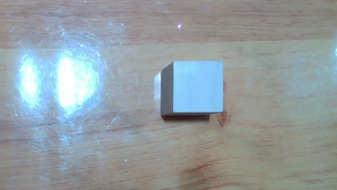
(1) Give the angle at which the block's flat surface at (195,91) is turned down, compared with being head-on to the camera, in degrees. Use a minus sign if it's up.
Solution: -7
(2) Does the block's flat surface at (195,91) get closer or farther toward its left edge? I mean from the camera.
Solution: closer
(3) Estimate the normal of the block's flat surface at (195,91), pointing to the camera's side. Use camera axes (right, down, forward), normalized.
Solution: [0.26, -0.11, -0.96]
